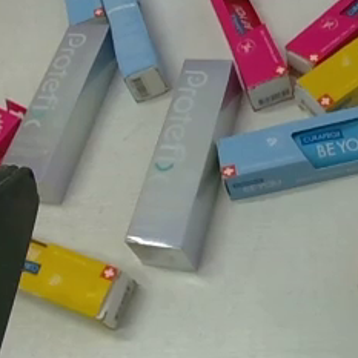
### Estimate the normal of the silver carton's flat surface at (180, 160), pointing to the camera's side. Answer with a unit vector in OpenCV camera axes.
x=-0.26, y=-0.49, z=-0.83

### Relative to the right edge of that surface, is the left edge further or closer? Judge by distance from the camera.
Further

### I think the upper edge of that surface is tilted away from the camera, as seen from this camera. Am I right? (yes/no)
Yes

